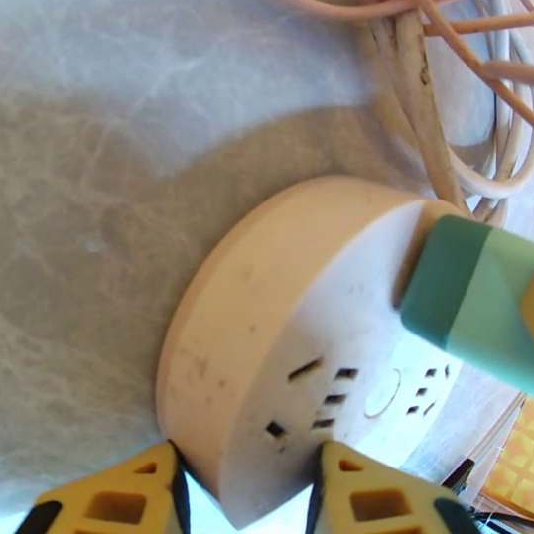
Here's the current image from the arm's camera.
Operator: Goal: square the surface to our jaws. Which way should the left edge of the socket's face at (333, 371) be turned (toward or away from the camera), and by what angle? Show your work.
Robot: Normal (right, down, forward): [0.58, 0.33, -0.75]
Line between the fingertips: [1.00, 0.00, 0.07]
Result: turn it away from the camera by 31 deg
